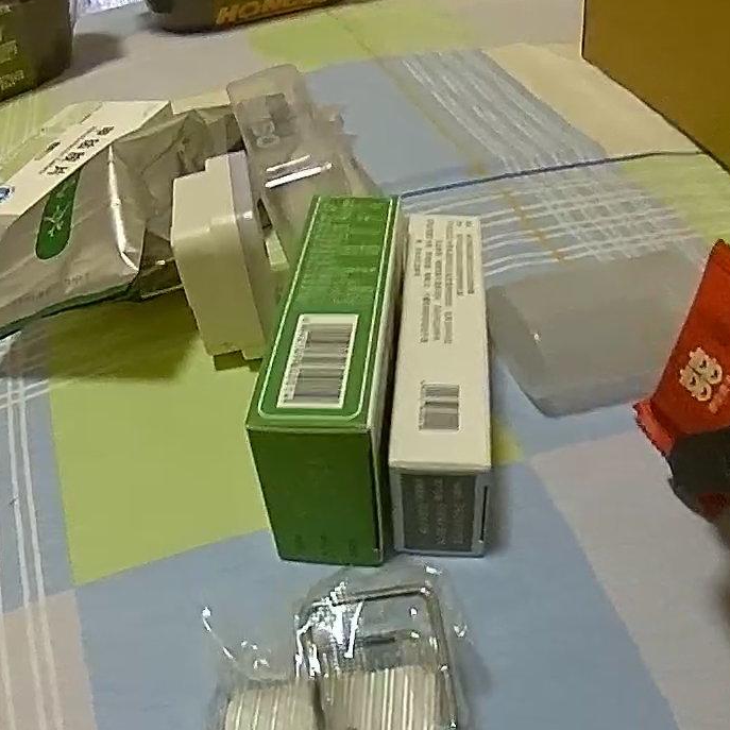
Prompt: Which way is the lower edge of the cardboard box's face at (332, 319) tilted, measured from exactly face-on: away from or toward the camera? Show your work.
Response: Normal (right, down, forward): (-0.04, -0.75, -0.66)
Result: toward

